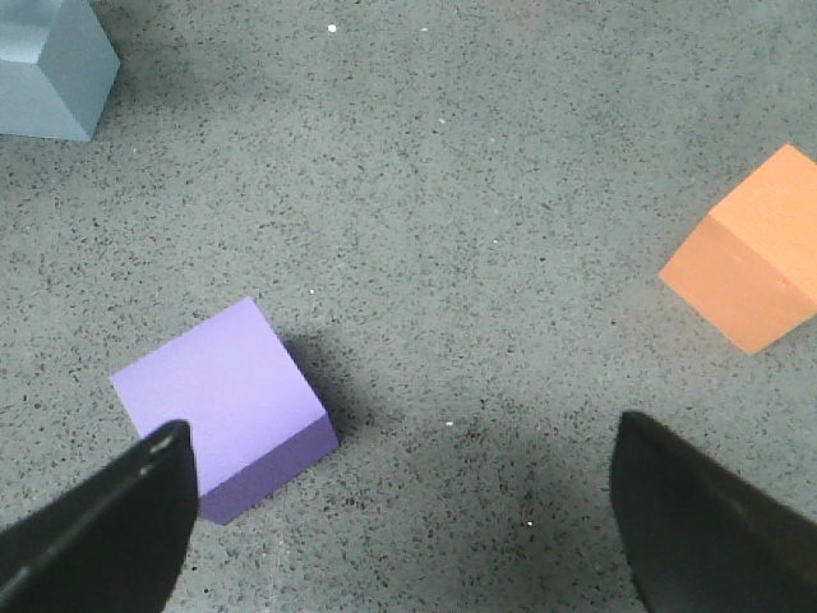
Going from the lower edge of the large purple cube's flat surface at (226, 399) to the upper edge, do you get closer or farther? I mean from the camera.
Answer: Farther.
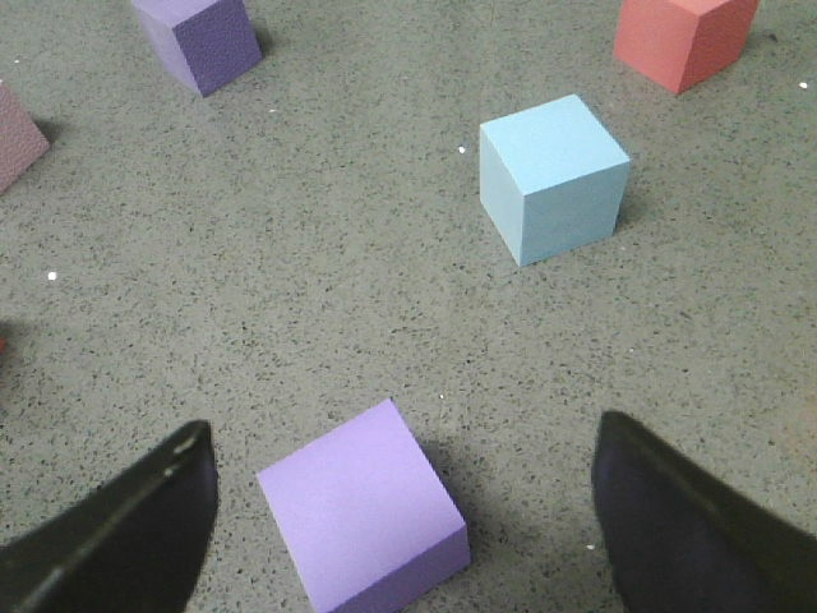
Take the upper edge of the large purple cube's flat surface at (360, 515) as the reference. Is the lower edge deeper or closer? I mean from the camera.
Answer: Closer.
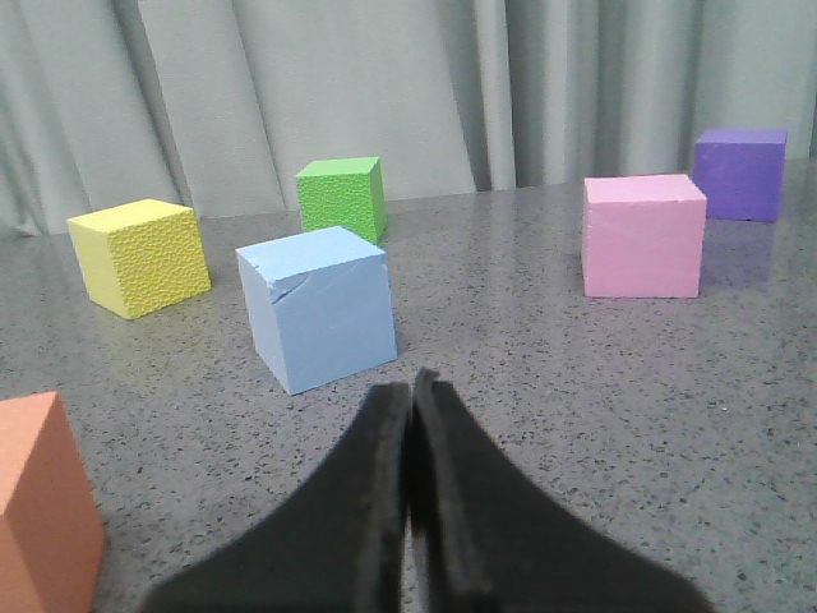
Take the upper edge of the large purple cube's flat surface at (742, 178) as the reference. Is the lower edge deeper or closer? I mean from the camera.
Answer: Deeper.
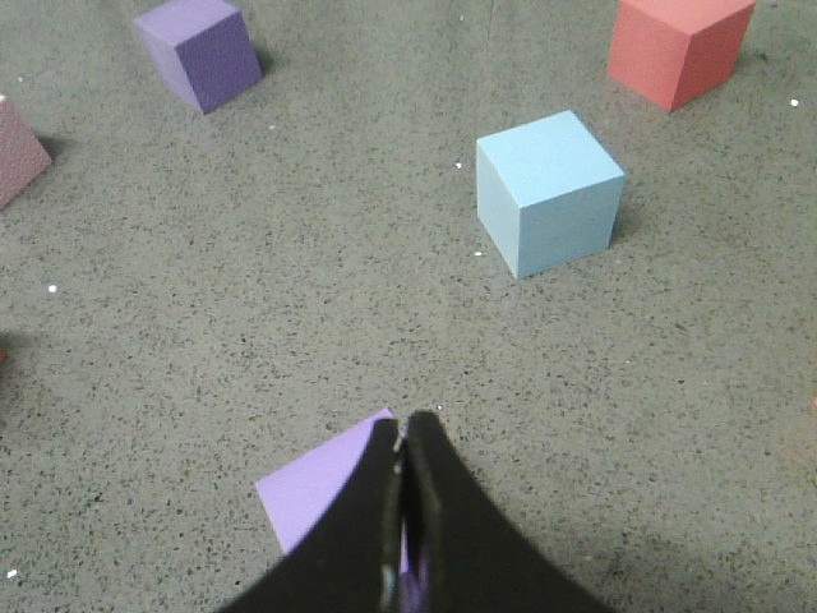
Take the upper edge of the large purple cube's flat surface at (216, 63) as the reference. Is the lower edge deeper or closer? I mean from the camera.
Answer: Deeper.
